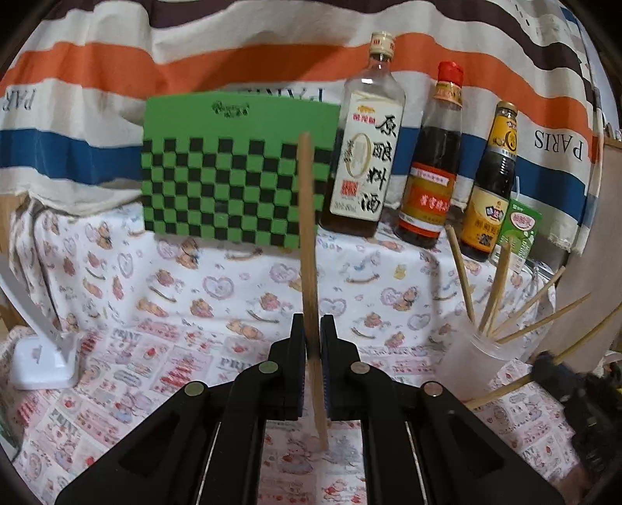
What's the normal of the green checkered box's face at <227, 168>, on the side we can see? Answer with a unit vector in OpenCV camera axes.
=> x=0.06, y=0.45, z=-0.89
